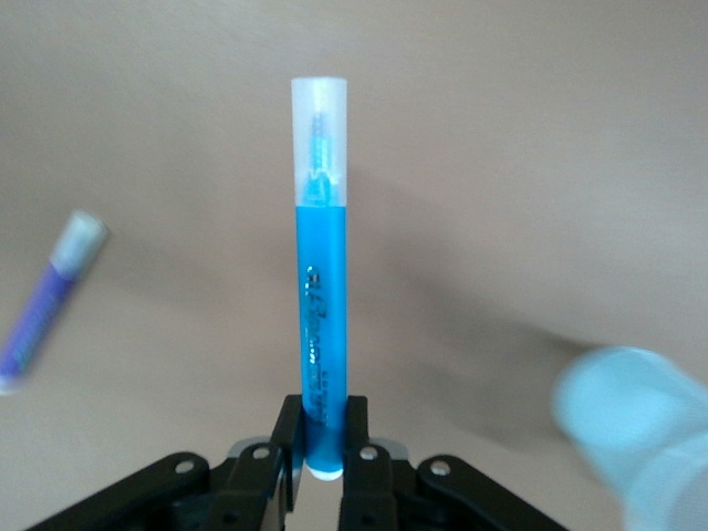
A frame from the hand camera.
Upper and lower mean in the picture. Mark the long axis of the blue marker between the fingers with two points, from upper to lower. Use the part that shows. [319, 77] and [327, 479]
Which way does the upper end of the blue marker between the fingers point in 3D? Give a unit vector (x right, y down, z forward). (0.00, -0.97, -0.26)
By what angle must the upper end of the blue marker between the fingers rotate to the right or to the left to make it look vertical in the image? Turn it 1° right.
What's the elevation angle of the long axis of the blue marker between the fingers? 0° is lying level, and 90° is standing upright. 1°.
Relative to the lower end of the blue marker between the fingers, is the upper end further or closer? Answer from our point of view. Closer.
